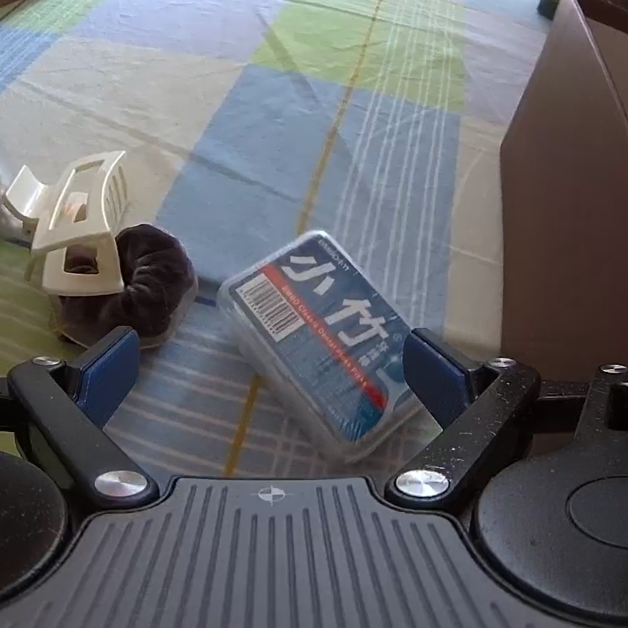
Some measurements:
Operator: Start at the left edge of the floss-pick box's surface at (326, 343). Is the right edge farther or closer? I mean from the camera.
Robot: Farther.
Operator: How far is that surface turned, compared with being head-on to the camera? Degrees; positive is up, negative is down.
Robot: 22
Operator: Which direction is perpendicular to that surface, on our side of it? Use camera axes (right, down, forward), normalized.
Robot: x=0.13, y=-0.42, z=-0.90
